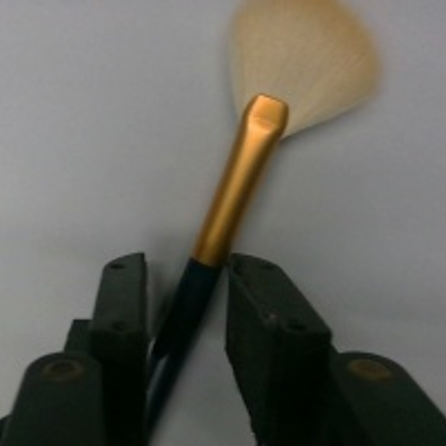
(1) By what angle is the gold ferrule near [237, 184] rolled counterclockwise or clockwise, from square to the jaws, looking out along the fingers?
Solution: CW by 20°.
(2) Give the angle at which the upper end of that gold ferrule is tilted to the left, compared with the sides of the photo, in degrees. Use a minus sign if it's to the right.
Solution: -23
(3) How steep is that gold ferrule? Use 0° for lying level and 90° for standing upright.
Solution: 2°.
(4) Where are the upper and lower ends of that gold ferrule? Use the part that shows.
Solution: [274, 98] and [204, 263]
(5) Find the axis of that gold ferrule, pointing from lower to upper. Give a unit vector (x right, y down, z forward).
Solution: x=0.38, y=-0.91, z=-0.13
